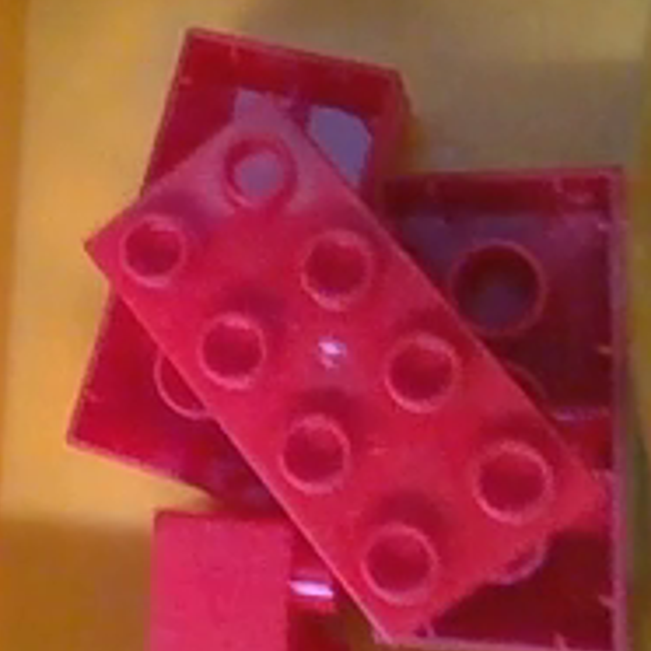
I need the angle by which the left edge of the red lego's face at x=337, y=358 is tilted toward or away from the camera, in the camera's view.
6 deg away from the camera
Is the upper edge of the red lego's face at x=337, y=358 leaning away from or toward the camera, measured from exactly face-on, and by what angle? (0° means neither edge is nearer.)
3 deg away from the camera
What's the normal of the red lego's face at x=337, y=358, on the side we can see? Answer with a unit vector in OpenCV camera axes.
(-0.11, -0.08, -0.99)
